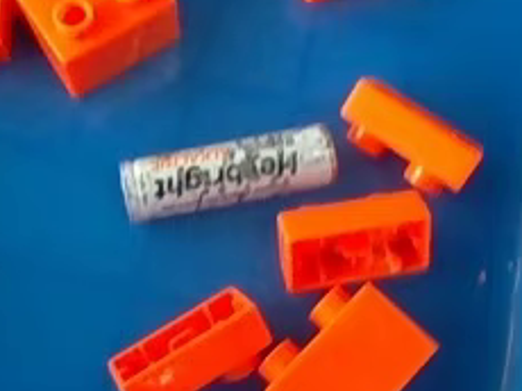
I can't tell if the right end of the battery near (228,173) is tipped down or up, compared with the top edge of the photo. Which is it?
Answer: up
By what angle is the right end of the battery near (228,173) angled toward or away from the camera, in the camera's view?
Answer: away from the camera by 3°
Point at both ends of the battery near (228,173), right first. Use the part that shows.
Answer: (335,154) and (123,191)
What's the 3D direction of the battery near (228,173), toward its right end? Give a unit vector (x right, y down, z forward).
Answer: x=0.98, y=-0.18, z=0.08
